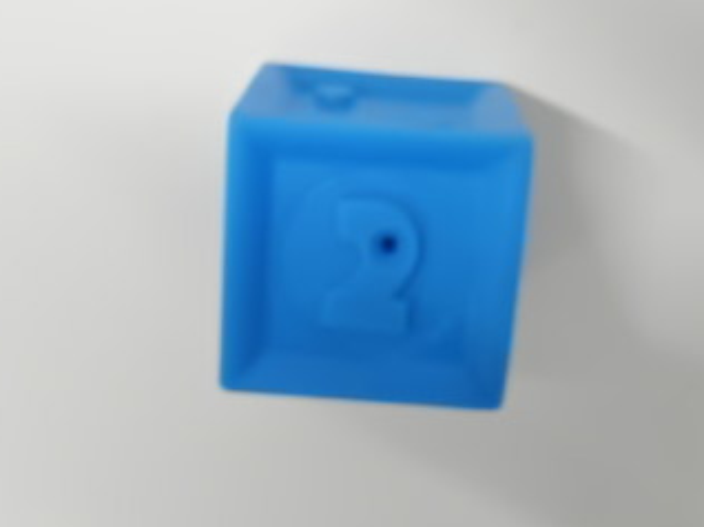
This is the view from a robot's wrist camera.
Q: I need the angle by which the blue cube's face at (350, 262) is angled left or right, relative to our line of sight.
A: left by 1 degree
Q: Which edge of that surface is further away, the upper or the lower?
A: the lower edge
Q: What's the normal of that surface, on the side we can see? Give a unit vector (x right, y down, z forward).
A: x=-0.02, y=0.26, z=-0.97
